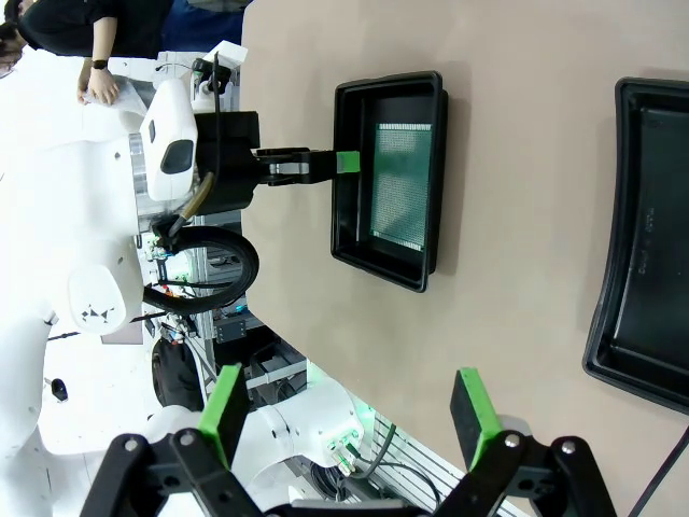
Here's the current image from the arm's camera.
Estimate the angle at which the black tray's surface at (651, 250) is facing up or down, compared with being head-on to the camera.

down by 7°

